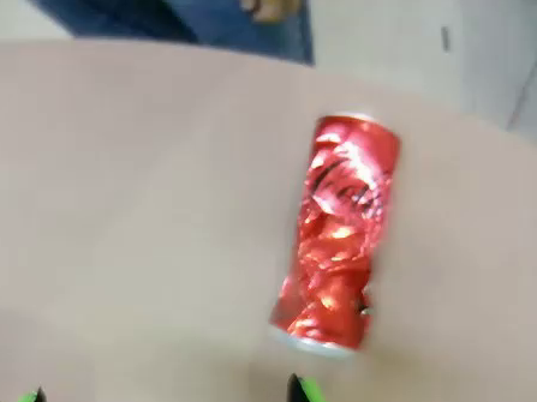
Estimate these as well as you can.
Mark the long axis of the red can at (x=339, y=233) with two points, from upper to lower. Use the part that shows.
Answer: (x=357, y=114) and (x=311, y=349)
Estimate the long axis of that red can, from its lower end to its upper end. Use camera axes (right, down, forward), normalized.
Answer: x=0.20, y=-0.97, z=0.14
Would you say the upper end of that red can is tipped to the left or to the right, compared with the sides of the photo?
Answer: to the right
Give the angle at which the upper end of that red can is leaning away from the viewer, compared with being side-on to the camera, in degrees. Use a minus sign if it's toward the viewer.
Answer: 6
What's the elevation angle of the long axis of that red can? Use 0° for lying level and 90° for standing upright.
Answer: 2 degrees
